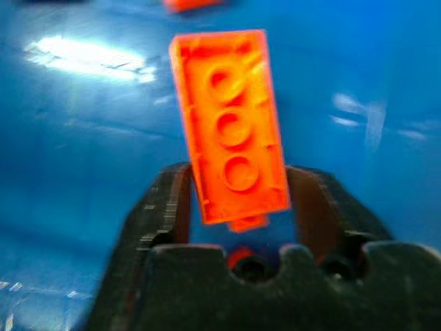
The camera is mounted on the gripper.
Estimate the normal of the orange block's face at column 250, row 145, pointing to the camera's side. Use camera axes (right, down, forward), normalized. (0.08, 0.09, -0.99)
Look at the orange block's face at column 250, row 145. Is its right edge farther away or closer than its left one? Farther away
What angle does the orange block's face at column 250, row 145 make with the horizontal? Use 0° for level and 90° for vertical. 4 degrees
